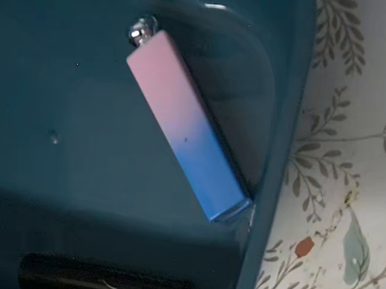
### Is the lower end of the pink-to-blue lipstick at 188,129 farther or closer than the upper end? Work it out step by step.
Ends: lower 231,217; upper 136,21
Axis, upper to lower (right, down, forward): (0.45, 0.85, -0.27)
Result: closer

